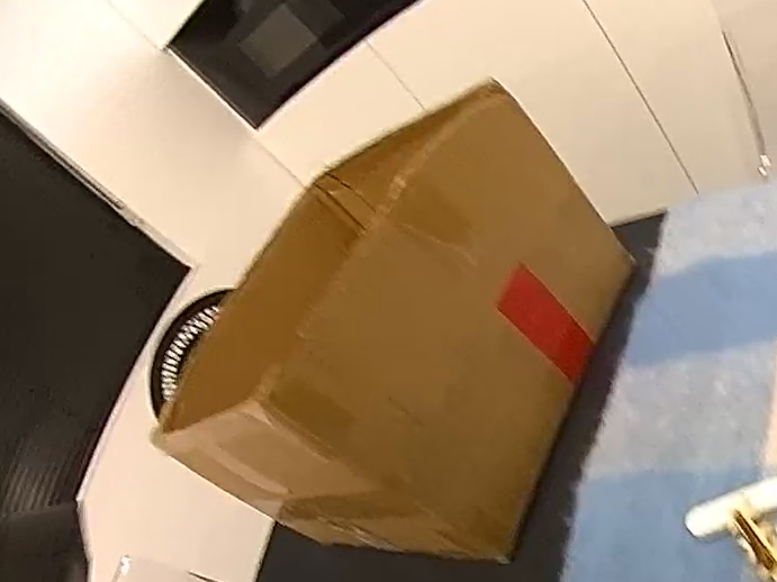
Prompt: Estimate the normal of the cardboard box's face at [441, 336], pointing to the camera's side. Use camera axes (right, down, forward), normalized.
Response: [0.56, -0.16, -0.81]

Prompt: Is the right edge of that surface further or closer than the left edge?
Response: further

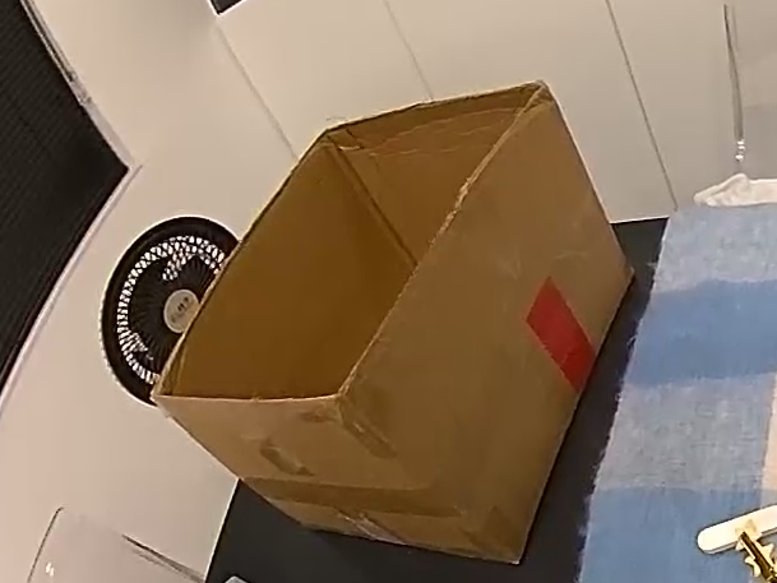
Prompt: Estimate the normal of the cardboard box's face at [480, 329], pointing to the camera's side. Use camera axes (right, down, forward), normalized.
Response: [0.69, -0.01, -0.73]

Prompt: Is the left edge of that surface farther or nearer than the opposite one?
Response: nearer

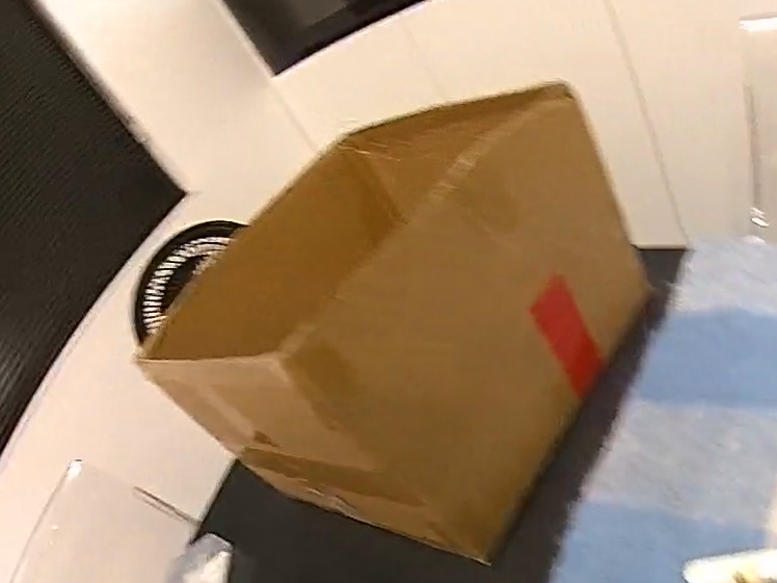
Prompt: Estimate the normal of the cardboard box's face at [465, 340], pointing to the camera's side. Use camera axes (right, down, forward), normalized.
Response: [0.62, 0.01, -0.78]

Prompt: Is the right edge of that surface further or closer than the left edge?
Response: further

